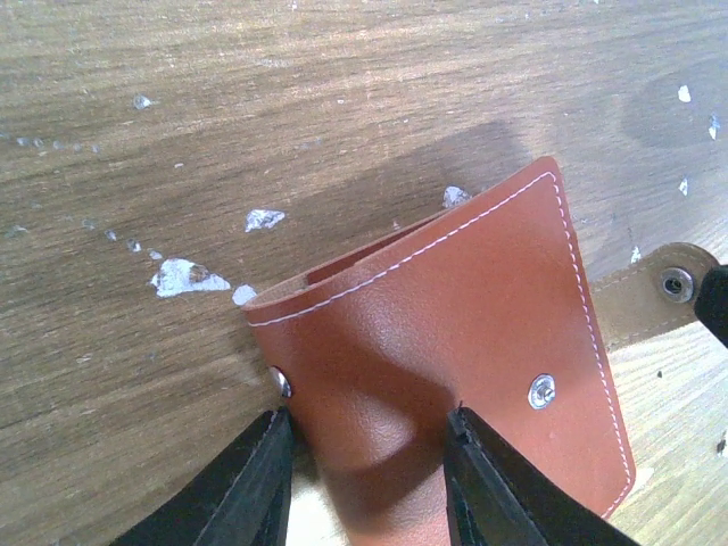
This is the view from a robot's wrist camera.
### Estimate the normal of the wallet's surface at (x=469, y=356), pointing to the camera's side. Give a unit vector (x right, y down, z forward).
(0.44, 0.11, -0.89)

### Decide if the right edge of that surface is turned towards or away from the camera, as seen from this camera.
away

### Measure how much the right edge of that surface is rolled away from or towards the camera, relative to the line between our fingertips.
26° away

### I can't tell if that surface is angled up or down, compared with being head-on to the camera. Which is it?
down

